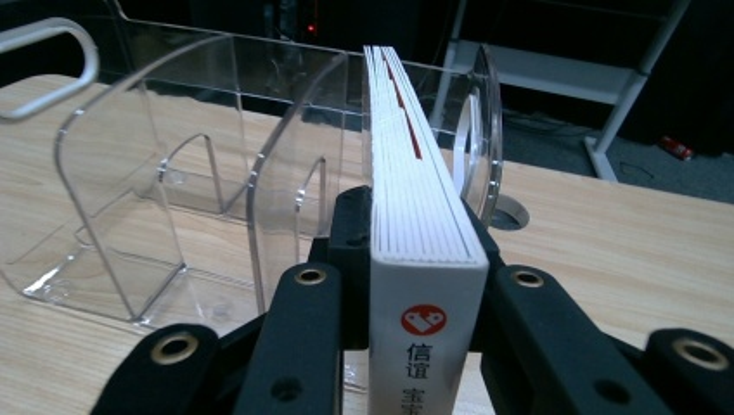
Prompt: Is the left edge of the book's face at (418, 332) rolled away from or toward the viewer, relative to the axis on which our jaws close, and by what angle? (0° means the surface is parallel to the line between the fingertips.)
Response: 1 degree toward the viewer

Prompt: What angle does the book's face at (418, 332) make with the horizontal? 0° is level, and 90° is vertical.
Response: 77 degrees

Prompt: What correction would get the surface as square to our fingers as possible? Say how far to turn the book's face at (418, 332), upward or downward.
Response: Turn it 11 degrees upward

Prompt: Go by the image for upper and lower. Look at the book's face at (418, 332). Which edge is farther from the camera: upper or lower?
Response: The lower edge

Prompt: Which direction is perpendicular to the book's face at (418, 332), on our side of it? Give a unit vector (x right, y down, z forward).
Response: x=0.02, y=0.47, z=-0.88

